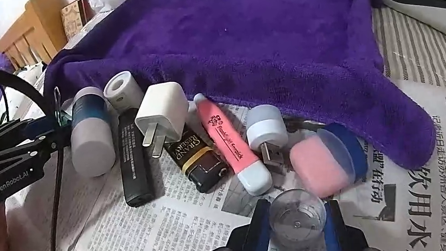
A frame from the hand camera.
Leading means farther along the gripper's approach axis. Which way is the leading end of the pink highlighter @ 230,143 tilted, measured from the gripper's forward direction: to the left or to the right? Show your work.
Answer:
Ends: upper 197,94; lower 266,191
Axis, lower to upper (right, down, forward): (-0.45, -0.62, 0.64)
Fingers: (0.29, -0.18, 0.94)
Result: to the left
